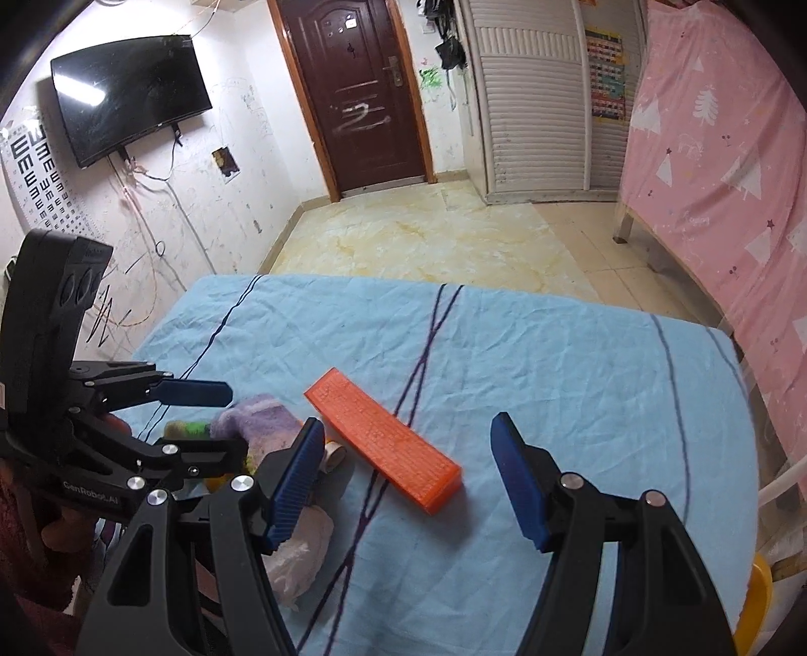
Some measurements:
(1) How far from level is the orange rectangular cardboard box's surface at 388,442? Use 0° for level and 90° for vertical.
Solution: 0°.
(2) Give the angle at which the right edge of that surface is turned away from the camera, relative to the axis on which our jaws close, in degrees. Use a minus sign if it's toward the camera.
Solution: -11
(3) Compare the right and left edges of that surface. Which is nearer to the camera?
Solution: The right edge.
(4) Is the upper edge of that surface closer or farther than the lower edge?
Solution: Farther.
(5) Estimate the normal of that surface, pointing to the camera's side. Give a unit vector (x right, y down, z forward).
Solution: [-0.18, -0.68, -0.71]
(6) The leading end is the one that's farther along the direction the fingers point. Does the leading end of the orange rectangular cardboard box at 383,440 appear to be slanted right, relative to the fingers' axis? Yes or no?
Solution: No.
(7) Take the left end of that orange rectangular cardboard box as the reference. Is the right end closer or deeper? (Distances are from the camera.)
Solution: Closer.
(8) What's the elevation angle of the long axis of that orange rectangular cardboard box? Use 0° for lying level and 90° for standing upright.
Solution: 0°.
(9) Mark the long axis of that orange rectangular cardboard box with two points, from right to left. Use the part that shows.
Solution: 453,497 and 316,380
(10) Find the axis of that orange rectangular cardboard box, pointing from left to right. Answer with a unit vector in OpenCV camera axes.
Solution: [0.71, 0.40, -0.58]
